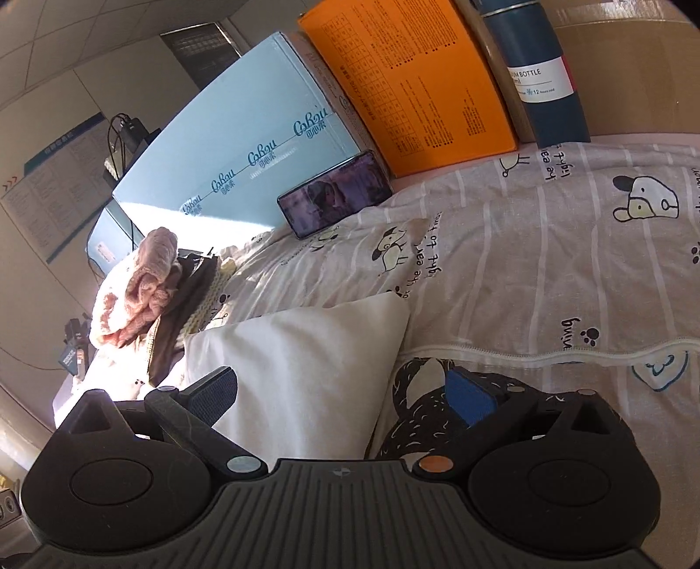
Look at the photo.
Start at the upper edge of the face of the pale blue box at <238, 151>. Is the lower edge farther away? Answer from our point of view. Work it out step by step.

Normal (right, down, forward): x=-0.18, y=0.64, z=-0.75
Result: Yes.

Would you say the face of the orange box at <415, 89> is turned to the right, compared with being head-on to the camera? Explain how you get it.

Normal (right, down, forward): x=-0.47, y=0.70, z=-0.54
Result: No.

